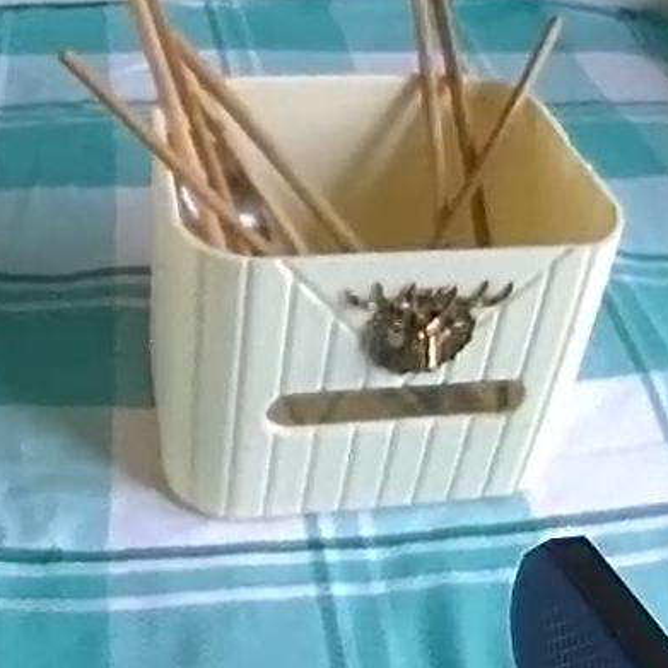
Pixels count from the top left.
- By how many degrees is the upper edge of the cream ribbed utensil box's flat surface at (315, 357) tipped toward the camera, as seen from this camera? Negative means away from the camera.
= 43
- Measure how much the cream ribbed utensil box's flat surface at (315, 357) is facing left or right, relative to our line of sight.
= 14 degrees right.
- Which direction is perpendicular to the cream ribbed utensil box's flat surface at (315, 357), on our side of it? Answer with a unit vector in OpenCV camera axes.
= [0.20, 0.65, -0.74]
